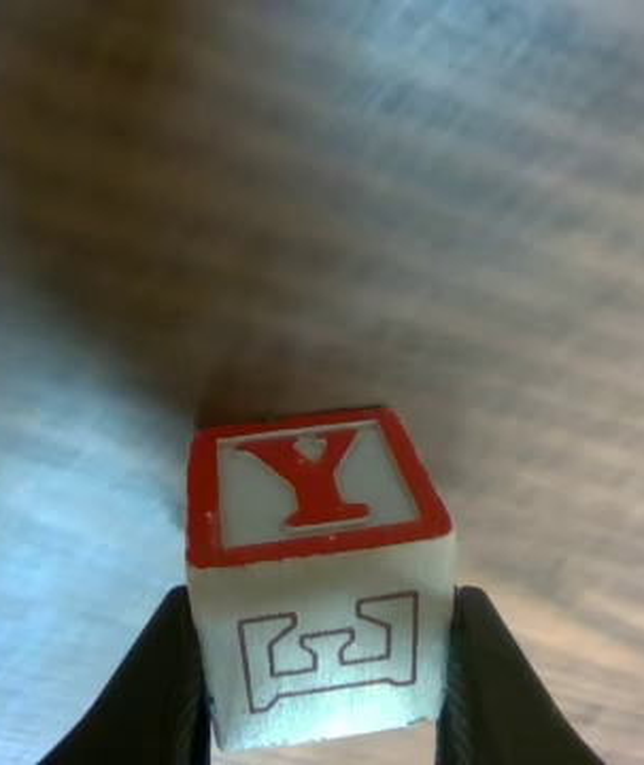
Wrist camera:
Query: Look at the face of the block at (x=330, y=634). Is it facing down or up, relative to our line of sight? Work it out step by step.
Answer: Normal (right, down, forward): (0.11, 0.35, -0.93)
Result: down
